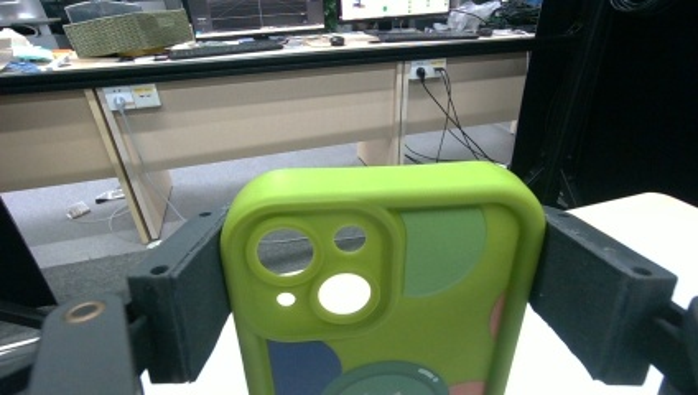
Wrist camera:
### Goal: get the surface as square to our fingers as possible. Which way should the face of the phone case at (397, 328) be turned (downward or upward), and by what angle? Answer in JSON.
{"turn": "up", "degrees": 1}

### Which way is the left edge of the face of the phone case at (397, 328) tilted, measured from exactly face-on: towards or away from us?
towards

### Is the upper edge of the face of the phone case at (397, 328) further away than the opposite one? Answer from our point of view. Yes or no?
no

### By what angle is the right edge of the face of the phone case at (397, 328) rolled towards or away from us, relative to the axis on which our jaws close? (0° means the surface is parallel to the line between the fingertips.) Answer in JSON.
{"direction": "away", "degrees": 4}

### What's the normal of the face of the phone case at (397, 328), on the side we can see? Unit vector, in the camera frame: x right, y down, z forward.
(0.08, 0.31, -0.95)

